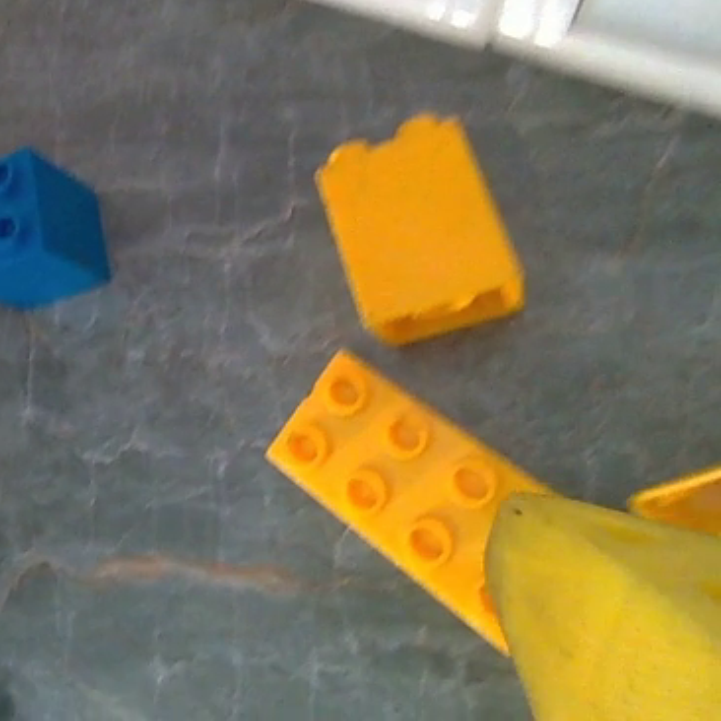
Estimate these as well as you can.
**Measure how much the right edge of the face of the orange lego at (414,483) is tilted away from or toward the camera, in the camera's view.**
Toward the camera by 9°

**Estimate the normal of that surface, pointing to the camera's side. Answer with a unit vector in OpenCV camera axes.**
[-0.21, -0.13, -0.97]

